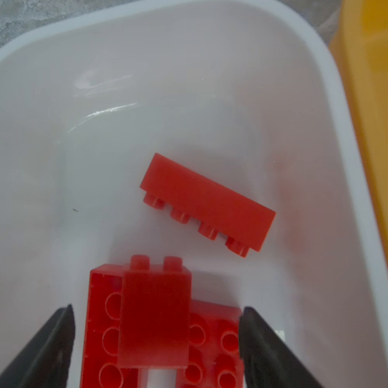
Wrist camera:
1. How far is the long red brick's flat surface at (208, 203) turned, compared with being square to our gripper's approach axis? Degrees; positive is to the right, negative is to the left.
-13
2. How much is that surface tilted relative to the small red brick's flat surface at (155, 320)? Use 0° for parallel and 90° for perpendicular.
13 deg
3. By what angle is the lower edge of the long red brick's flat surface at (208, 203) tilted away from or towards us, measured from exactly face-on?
Towards by 1 deg
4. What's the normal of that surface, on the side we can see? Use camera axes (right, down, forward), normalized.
(-0.03, -0.05, -1.00)
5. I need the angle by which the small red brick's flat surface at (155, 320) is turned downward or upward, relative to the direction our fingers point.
Up by 35 deg
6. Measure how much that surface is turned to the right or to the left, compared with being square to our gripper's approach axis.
Right by 3 deg
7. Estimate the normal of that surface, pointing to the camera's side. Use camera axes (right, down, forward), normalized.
(0.19, -0.07, -0.98)
